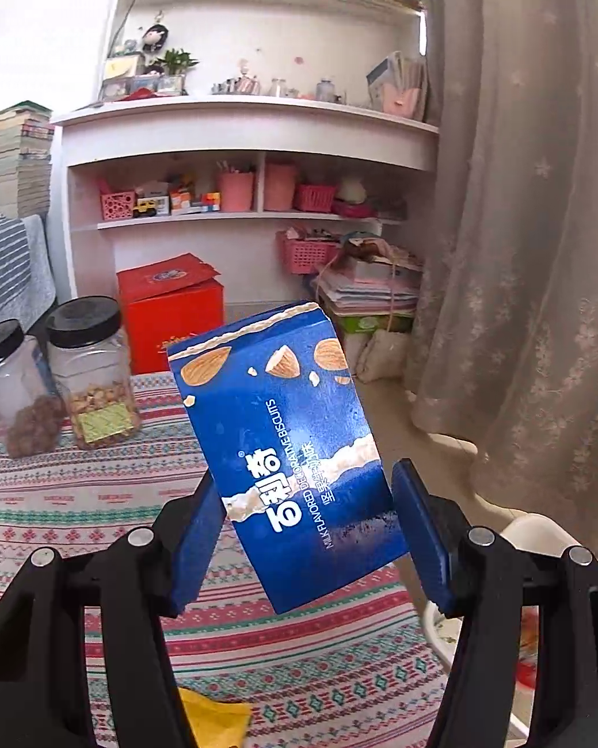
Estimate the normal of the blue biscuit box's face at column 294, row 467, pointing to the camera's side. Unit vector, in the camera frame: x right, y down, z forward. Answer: (0.21, -0.14, -0.97)
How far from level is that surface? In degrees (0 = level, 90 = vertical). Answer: 48°
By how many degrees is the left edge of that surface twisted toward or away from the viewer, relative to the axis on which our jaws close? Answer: Toward the viewer by 13°
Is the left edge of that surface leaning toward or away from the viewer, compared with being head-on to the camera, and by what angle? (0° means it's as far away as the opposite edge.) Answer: Toward the viewer by 11°
